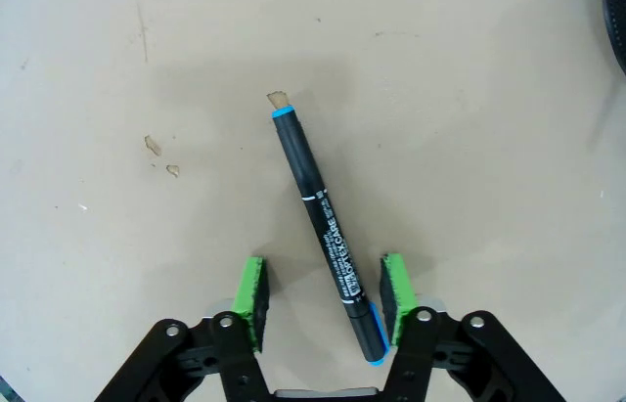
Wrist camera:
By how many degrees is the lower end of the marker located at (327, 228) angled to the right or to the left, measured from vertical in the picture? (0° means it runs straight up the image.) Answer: right by 21 deg
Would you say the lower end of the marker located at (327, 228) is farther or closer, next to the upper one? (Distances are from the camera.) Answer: farther
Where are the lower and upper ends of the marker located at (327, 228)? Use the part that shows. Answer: (379, 364) and (275, 92)
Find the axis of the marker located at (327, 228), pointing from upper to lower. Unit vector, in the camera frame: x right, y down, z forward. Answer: x=0.35, y=0.90, z=0.27
